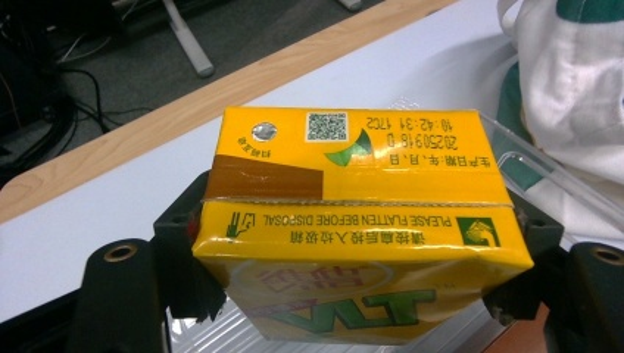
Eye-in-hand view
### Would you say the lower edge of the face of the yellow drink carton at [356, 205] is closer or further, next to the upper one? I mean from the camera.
Closer

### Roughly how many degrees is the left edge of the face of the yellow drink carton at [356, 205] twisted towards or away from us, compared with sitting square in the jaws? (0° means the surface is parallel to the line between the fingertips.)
1° away

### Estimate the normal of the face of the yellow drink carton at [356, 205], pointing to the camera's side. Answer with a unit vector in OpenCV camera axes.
[-0.01, -0.50, -0.87]

